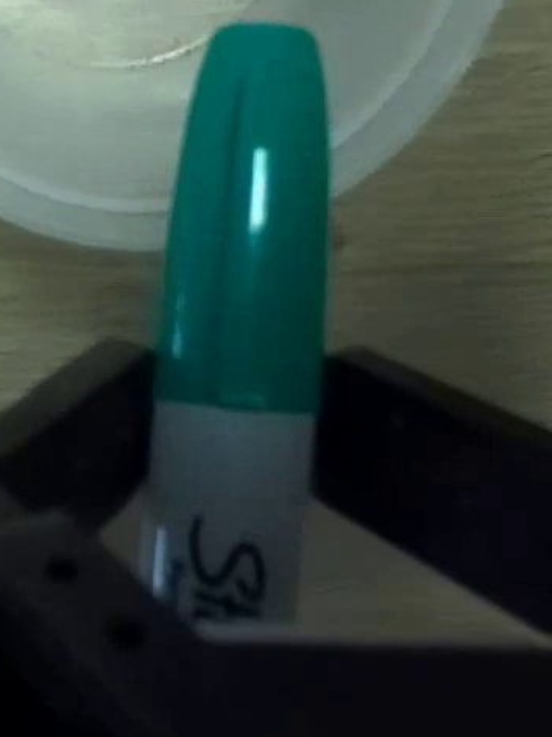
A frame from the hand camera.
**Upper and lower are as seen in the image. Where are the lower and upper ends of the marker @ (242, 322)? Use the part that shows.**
(216, 625) and (268, 24)

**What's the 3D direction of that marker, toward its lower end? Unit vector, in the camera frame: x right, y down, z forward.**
x=-0.09, y=1.00, z=-0.01

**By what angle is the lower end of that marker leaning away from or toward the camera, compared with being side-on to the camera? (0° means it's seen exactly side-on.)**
3 deg toward

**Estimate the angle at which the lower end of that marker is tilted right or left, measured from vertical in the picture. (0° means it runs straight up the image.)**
5 deg left

